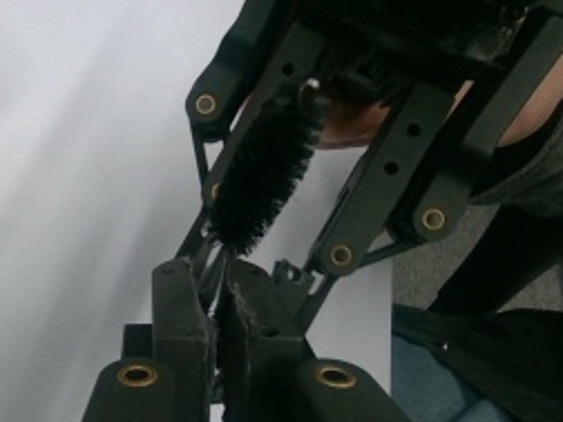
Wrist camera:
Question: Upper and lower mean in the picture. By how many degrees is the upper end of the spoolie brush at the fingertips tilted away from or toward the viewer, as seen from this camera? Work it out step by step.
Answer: Ends: upper (314, 80); lower (224, 245)
Axis, lower to upper (right, down, forward): (0.45, -0.75, -0.49)
Result: toward by 26°

